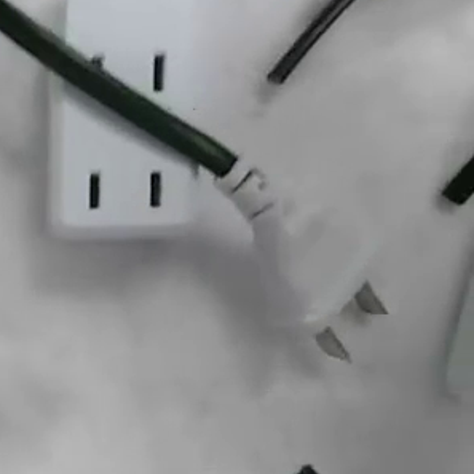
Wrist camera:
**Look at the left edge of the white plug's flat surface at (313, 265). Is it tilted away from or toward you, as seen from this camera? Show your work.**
Normal (right, down, forward): (0.31, 0.16, -0.94)
Result: Toward me

